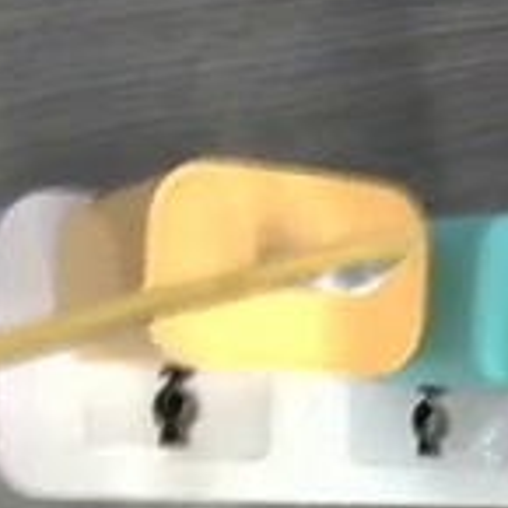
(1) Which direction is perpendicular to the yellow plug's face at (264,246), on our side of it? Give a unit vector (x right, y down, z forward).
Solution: [0.40, -0.09, -0.91]
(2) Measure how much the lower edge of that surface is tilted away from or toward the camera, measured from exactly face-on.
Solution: toward by 6°
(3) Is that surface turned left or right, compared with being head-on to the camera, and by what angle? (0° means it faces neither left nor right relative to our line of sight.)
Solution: right by 24°
